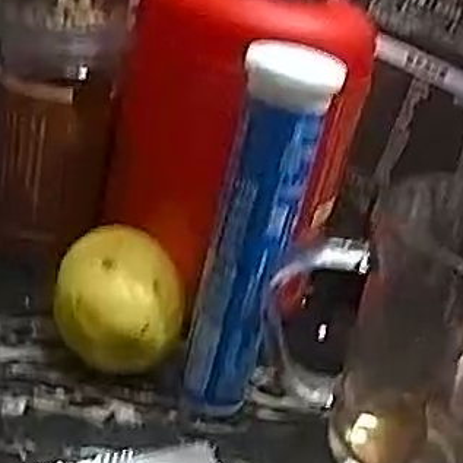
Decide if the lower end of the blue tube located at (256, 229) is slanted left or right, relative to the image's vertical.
left

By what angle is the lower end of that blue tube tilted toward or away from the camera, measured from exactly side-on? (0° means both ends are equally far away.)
away by 26 degrees

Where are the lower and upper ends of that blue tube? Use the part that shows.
(204, 415) and (304, 45)

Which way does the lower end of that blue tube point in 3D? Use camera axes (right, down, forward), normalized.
[-0.23, 0.88, 0.42]

